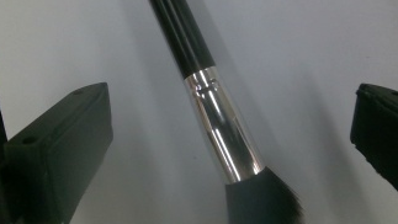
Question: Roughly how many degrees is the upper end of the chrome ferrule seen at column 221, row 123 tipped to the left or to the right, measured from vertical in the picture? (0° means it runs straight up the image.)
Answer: 25 degrees to the left.

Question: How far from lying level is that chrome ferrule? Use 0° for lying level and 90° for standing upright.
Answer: 2 degrees.

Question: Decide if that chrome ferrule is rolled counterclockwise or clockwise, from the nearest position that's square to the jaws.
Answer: Counterclockwise.

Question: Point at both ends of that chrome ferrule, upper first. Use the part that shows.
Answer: column 197, row 71 and column 247, row 178

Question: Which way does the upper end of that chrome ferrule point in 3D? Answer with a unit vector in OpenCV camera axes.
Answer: (-0.42, -0.91, 0.03)

